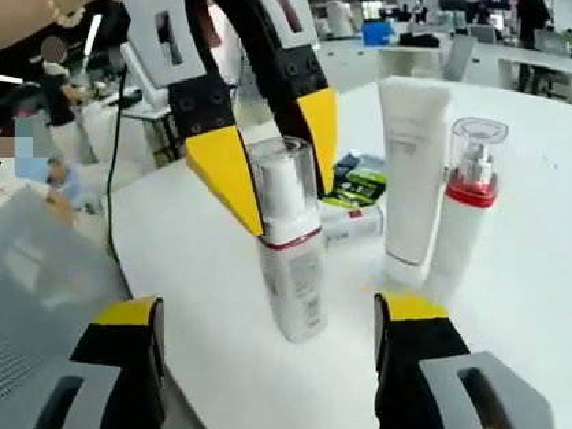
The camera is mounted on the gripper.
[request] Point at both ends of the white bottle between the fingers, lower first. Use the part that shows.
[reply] column 297, row 342 and column 283, row 138
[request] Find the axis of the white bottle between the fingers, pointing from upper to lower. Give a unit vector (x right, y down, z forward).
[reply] [0.07, 0.88, 0.47]
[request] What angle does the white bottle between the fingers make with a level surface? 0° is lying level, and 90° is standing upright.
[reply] 81°.
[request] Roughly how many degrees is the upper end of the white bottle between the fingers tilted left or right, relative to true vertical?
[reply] 6° right.
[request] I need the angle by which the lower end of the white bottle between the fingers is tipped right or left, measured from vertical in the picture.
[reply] 4° right.
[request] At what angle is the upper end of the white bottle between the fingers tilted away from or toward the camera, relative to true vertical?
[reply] 6° away from the camera.
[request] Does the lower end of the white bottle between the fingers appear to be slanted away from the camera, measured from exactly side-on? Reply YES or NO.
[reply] YES
